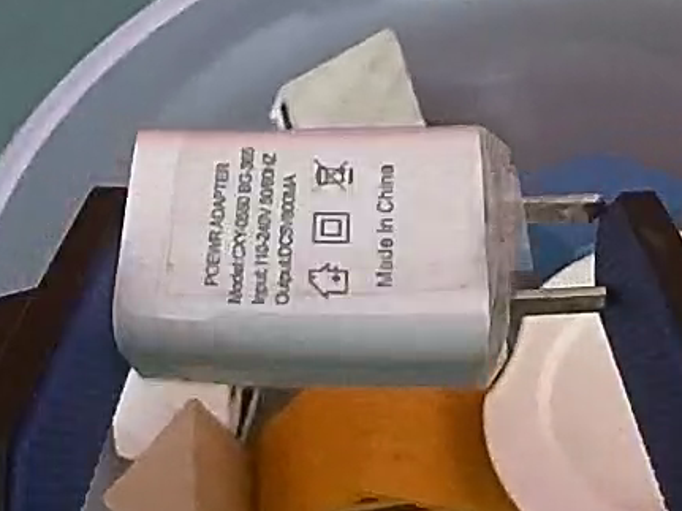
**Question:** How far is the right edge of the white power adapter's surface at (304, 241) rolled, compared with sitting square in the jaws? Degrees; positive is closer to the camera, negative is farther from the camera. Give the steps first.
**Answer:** Normal (right, down, forward): x=-0.10, y=-0.34, z=-0.94
Line between the fingertips: x=1.00, y=0.01, z=-0.02
Result: 5

